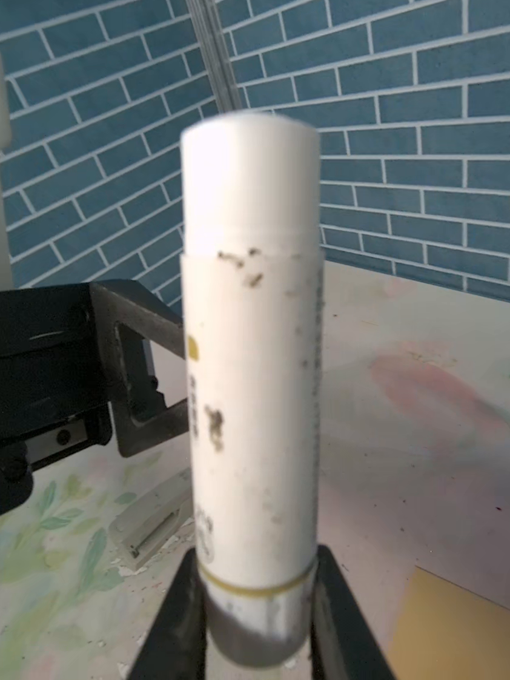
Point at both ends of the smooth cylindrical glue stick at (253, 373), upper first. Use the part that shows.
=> (248, 112) and (260, 666)
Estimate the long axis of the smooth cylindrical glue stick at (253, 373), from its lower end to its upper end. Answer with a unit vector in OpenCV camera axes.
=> [-0.02, -0.98, -0.22]
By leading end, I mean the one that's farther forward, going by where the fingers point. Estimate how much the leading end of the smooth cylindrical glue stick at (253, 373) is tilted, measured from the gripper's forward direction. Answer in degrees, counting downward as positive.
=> -75
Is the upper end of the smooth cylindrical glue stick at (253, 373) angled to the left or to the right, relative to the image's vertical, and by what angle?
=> 1 degree left
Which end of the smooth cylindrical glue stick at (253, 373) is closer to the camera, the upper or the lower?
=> upper
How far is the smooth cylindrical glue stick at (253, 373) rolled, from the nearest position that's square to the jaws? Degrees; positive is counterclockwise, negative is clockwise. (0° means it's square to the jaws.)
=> 1
